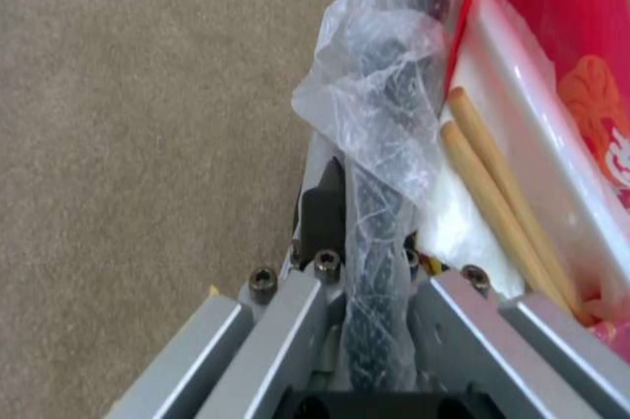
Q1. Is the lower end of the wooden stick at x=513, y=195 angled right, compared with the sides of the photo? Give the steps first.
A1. Ends: lower x=587, y=323; upper x=452, y=89
Result: yes

